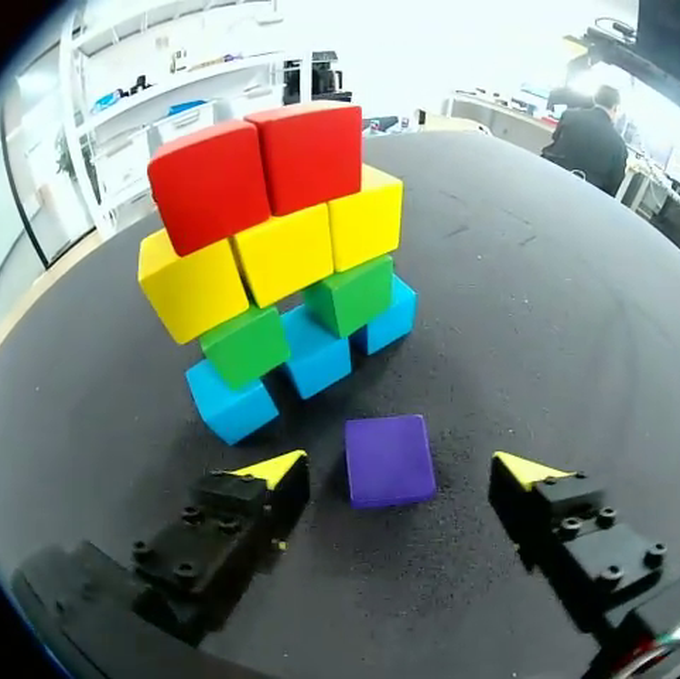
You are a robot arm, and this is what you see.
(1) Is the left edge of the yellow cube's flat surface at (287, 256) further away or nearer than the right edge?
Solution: nearer
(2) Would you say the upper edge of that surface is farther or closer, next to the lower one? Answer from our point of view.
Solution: closer
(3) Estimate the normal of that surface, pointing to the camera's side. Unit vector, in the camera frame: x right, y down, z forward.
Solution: x=0.51, y=0.62, z=-0.60
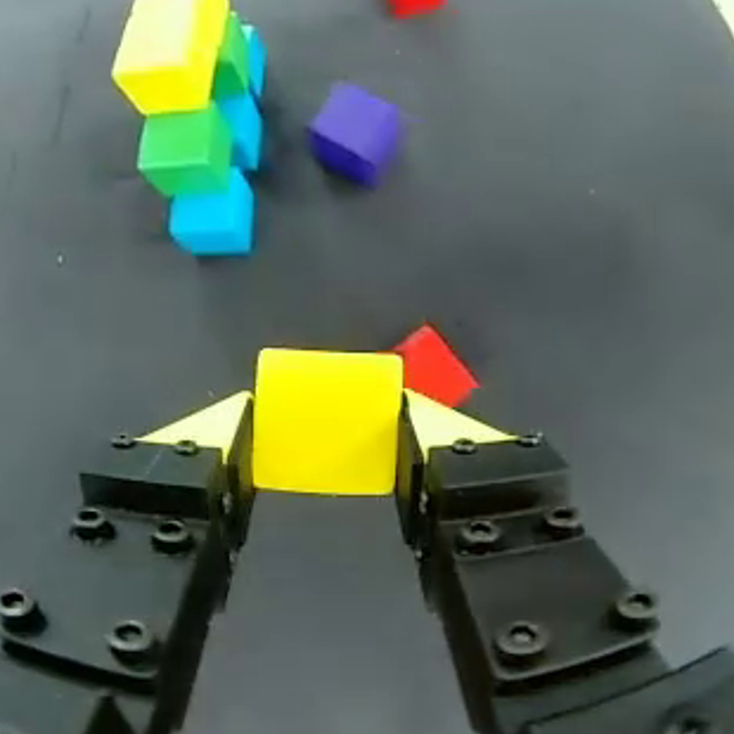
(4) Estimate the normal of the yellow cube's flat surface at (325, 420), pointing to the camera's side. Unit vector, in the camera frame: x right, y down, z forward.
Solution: x=0.06, y=-0.26, z=-0.96
